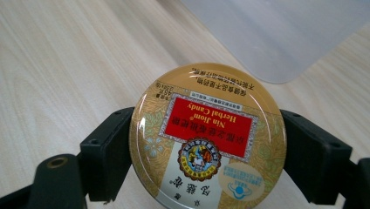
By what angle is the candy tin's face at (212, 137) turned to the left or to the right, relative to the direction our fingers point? to the left by 1 degree
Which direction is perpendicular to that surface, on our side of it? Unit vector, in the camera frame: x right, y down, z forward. x=-0.01, y=-0.20, z=-0.98
